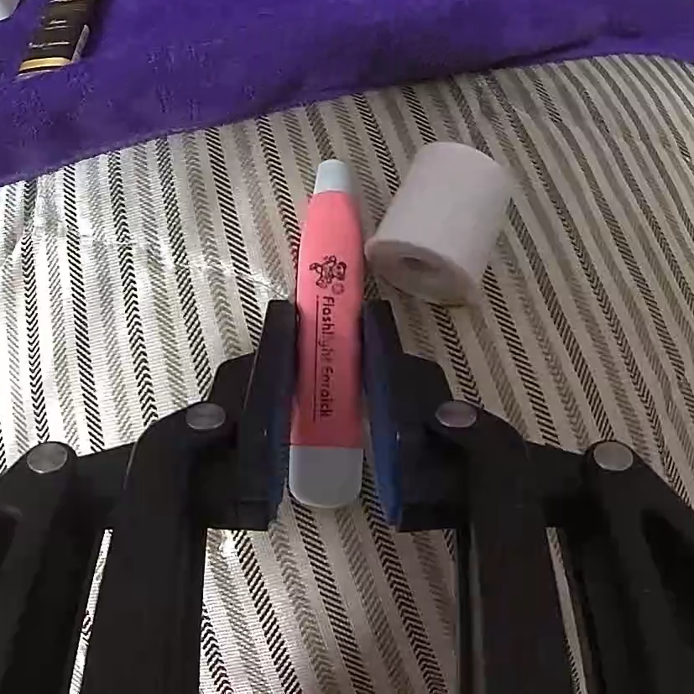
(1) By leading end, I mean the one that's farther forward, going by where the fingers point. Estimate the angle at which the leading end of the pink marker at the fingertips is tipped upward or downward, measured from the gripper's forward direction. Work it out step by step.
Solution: Ends: upper 331,159; lower 327,507
Axis, lower to upper (right, down, forward): [0.00, -0.98, 0.20]
Fingers: [-0.05, -0.55, 0.83]
Result: Up by 45°
